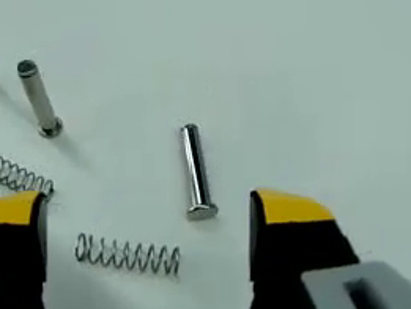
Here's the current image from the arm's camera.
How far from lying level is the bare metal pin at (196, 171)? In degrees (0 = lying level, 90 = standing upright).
6 deg
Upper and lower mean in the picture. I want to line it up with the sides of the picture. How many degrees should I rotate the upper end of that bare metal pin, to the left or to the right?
Turn it 10 deg to the right
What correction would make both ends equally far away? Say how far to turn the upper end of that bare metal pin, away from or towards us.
Turn it 32 deg towards us
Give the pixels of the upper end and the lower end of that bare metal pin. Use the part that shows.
(187, 124) and (204, 219)
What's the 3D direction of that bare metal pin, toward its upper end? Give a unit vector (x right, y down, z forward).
(-0.17, -0.81, 0.56)
